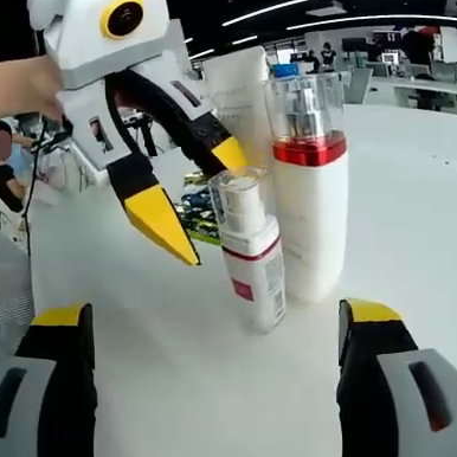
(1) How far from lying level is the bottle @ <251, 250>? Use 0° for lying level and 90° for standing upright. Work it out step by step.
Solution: Ends: upper <232, 169>; lower <268, 331>
Axis, lower to upper (right, down, forward): [-0.23, -0.86, -0.45]
Up: [-0.19, -0.81, -0.55]
Result: 84 degrees
